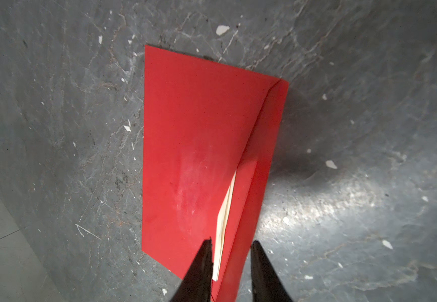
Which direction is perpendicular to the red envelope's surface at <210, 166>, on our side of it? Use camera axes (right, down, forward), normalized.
x=-0.47, y=0.27, z=-0.84

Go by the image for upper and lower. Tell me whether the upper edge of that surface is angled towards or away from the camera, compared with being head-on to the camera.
Towards the camera.

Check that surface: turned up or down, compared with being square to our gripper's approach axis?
Up.

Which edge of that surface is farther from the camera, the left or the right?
The left edge.

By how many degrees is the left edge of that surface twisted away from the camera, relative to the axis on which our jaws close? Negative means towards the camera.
25

